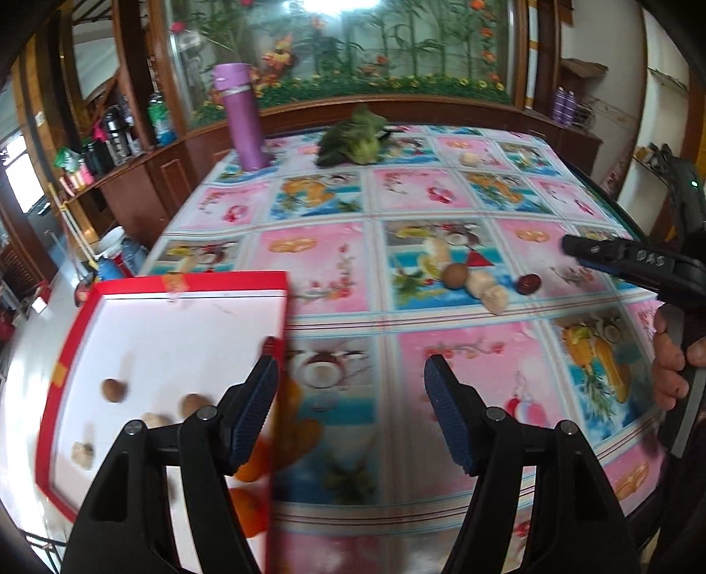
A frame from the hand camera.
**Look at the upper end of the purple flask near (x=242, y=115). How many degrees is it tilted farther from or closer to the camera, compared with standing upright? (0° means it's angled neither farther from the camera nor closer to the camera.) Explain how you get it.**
Ends: upper (x=229, y=61); lower (x=256, y=169)
Axis, lower to upper (right, down, forward): (-0.07, -0.65, -0.75)
Up: (-0.07, -0.66, -0.74)
Result: closer by 1°

